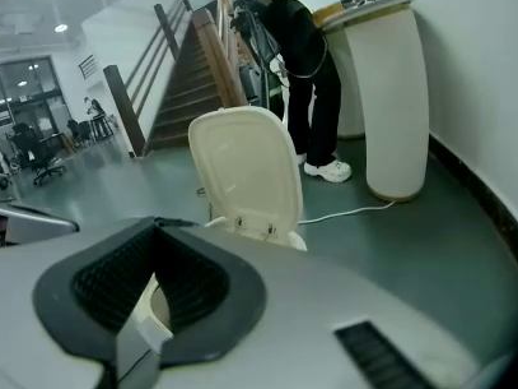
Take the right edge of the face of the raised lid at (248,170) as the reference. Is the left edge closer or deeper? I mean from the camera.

deeper

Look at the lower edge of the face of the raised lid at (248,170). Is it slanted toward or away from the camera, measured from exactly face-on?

away from the camera

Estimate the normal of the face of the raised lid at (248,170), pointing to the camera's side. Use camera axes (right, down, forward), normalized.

[-0.37, 0.59, -0.71]

